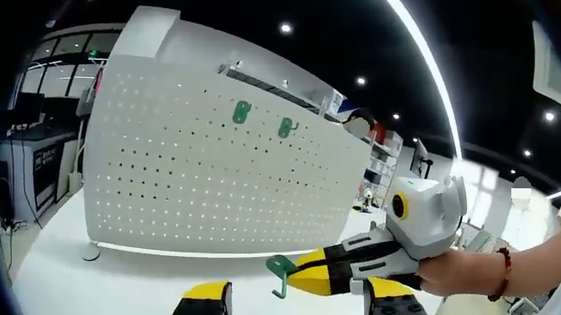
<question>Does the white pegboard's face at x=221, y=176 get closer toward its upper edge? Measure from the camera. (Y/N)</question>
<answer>Y</answer>
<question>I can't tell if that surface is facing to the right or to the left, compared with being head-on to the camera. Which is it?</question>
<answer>Right.</answer>
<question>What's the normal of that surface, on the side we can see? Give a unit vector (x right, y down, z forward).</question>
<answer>[0.48, 0.18, -0.86]</answer>
